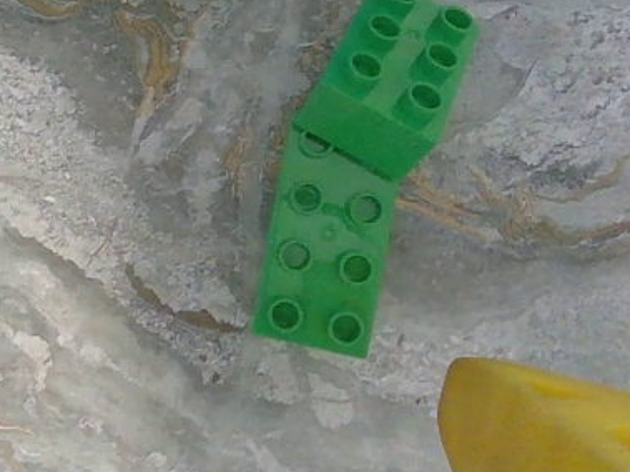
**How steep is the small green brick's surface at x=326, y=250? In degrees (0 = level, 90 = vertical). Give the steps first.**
Normal (right, down, forward): (0.10, 0.05, -0.99)
Up: (0.14, 0.04, -0.99)
Result: 2°

